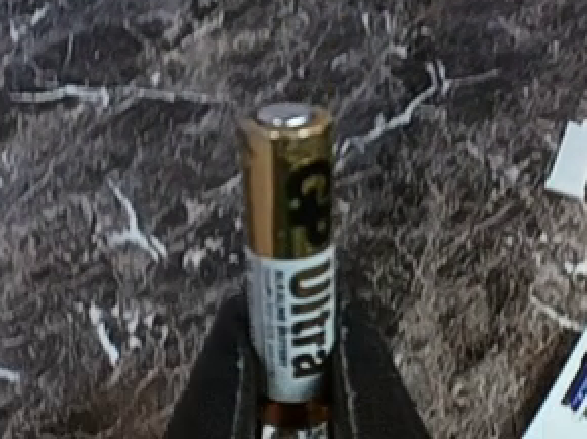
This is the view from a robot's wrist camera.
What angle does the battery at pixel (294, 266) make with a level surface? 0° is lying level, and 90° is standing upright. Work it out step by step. Ends: upper (292, 103); lower (294, 428)
Axis, lower to upper (right, down, forward): (-0.01, -0.86, -0.52)
Up: (-0.05, -0.57, -0.82)
Result: 66°
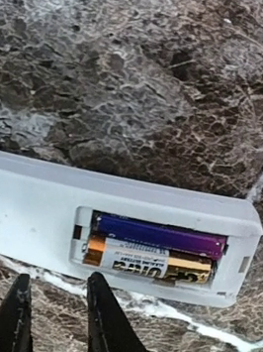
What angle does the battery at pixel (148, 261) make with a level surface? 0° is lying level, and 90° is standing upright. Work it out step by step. Ends: right (211, 273); left (85, 247)
Axis, left to right (right, down, forward): (0.97, 0.23, 0.05)
Up: (-0.12, 0.28, -0.95)
Result: 6°
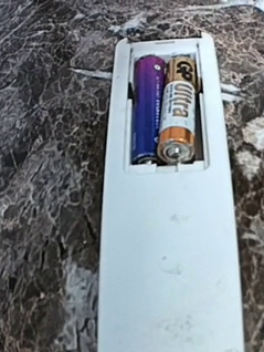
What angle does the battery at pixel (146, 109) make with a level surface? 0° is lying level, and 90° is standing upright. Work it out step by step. Ends: upper (151, 55); lower (142, 163)
Axis, lower to upper (right, down, forward): (0.06, -0.86, 0.51)
Up: (-0.17, -0.51, -0.85)
Result: 0°
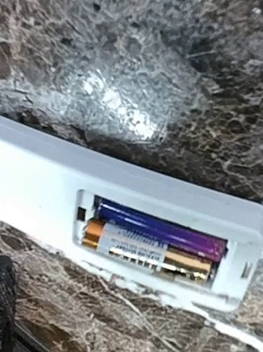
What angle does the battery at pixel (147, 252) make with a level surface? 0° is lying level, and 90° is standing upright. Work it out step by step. Ends: left (85, 228); right (211, 273)
Axis, right to left (right, down, forward): (-0.93, -0.34, 0.10)
Up: (-0.38, 0.37, -0.85)
Result: 8°
